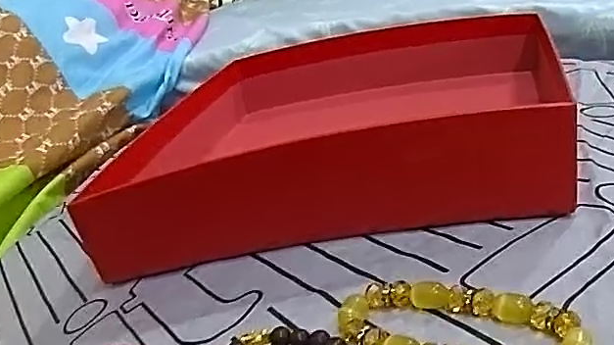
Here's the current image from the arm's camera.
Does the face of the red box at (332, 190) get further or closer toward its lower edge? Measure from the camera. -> further
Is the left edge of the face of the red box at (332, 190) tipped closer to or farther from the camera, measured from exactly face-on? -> farther
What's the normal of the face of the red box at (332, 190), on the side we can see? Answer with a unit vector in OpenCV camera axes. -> [-0.24, 0.45, -0.86]
